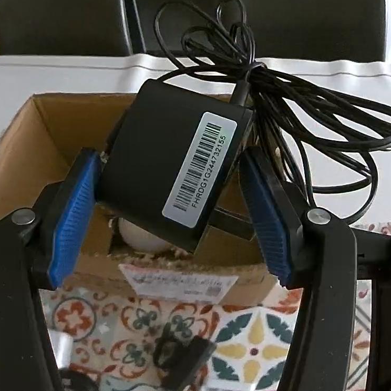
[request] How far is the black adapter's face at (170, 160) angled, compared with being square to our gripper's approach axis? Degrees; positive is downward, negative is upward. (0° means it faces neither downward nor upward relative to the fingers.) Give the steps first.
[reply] Normal (right, down, forward): (-0.20, -0.01, -0.98)
Fingers: (-0.07, -0.60, 0.80)
Result: -38
